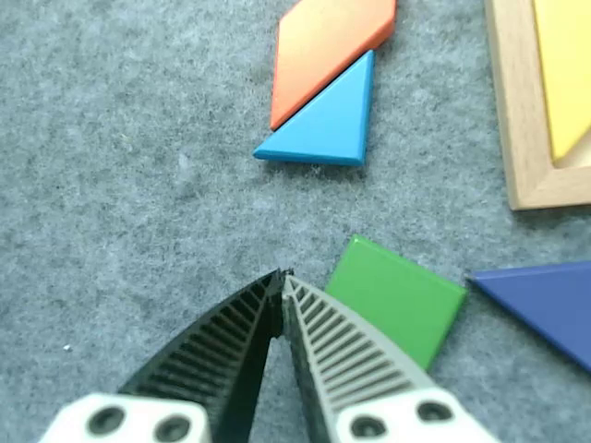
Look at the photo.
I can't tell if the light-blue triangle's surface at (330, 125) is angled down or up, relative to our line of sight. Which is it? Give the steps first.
Normal (right, down, forward): x=-0.19, y=-0.10, z=-0.98
Result: Up
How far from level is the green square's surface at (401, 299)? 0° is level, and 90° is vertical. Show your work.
Normal (right, down, forward): x=-0.21, y=-0.06, z=-0.98
Up: x=-0.18, y=-0.05, z=-0.98
Result: 2°
